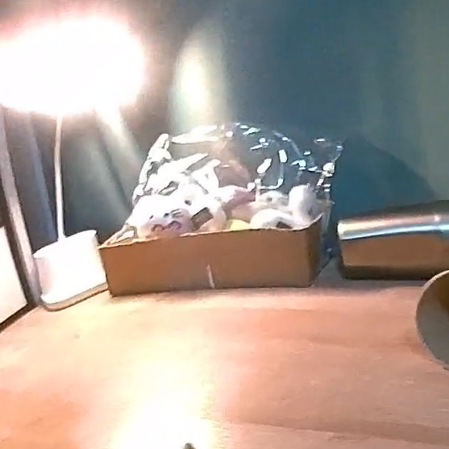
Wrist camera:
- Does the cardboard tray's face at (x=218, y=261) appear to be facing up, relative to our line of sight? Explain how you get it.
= Normal (right, down, forward): [-0.37, 0.32, -0.87]
Result: no
